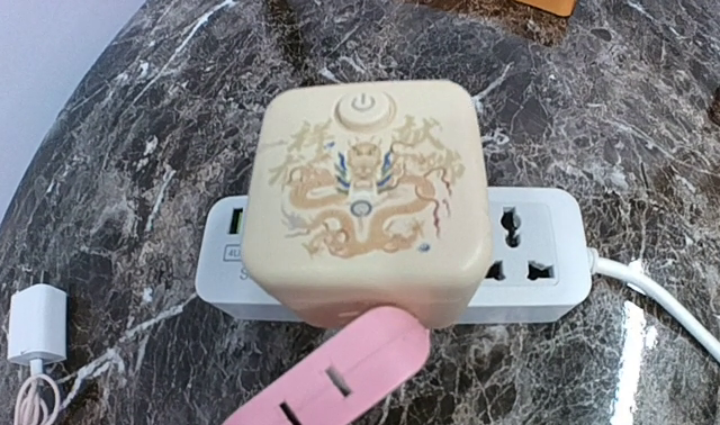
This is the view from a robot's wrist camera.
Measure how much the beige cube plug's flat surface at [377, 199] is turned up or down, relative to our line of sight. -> up by 28°
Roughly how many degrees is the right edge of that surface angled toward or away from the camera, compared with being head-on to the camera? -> toward by 5°
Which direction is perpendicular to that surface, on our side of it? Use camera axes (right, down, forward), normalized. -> (-0.12, -0.45, -0.89)
